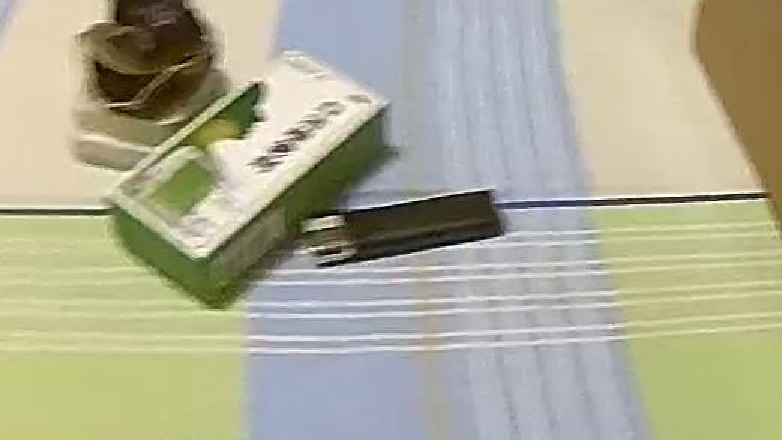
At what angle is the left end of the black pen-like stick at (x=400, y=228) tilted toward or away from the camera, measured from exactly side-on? Toward the camera by 11°
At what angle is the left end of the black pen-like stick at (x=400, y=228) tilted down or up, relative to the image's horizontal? Down by 10°
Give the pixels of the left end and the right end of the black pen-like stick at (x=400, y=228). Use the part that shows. (x=298, y=247) and (x=502, y=210)
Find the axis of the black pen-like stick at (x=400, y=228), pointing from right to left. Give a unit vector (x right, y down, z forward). (-0.97, 0.17, -0.18)
